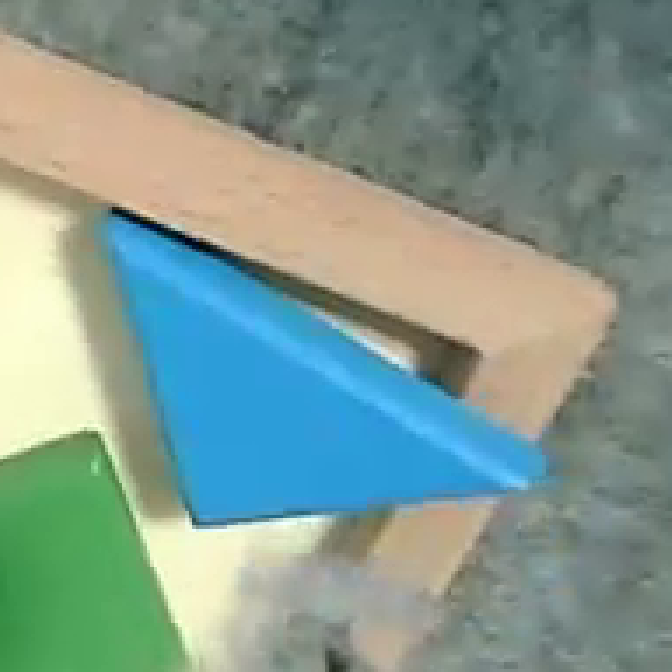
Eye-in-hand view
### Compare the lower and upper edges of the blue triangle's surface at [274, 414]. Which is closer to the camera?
The upper edge.

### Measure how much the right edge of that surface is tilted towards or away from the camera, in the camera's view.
Towards the camera by 4°.

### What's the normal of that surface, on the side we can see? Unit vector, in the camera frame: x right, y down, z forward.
[-0.03, 0.36, -0.93]

